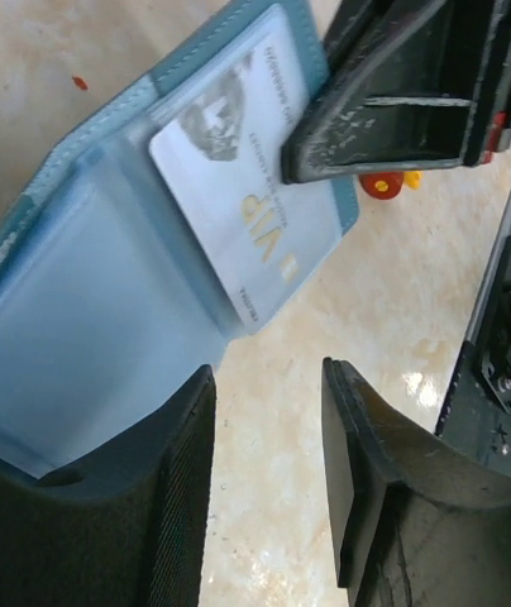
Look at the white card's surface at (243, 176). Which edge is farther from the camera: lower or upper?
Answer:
Lower
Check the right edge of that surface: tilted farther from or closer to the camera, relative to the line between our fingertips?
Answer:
Farther
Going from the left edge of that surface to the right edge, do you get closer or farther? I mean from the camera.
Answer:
Farther
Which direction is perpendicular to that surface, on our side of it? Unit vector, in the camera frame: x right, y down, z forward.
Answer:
x=0.74, y=0.33, z=-0.59
